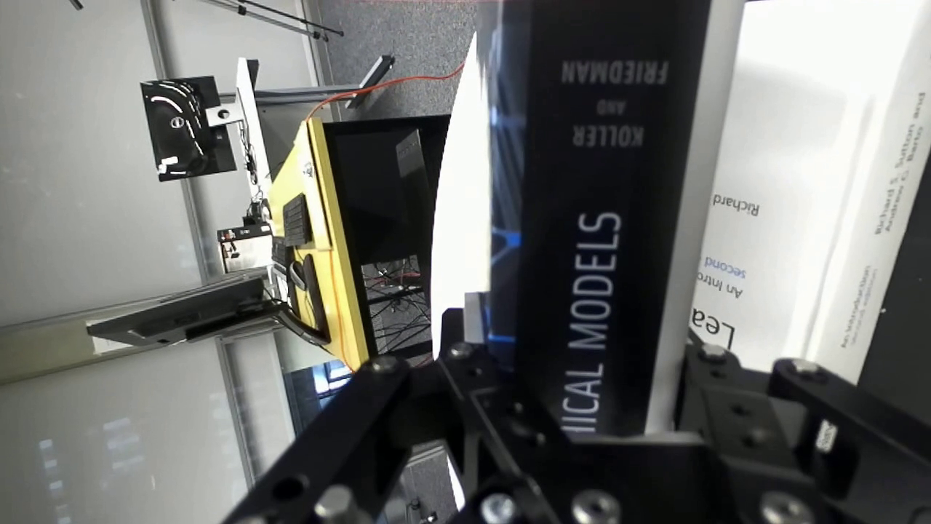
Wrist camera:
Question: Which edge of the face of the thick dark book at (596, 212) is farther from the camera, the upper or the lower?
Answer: lower

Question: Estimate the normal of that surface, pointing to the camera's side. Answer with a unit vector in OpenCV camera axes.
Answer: [-0.01, 0.38, -0.93]

